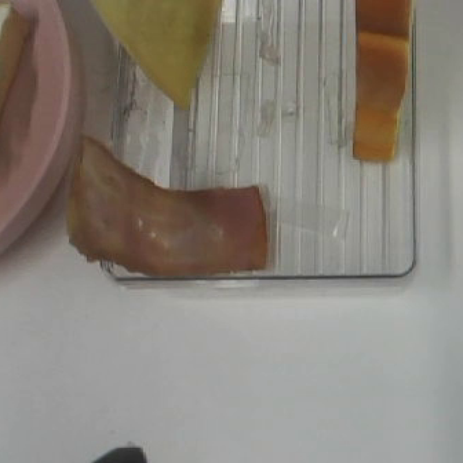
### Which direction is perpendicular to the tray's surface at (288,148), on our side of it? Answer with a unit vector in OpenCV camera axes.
[-0.25, -0.30, -0.92]

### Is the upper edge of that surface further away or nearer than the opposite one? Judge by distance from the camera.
further away

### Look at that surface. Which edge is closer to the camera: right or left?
right

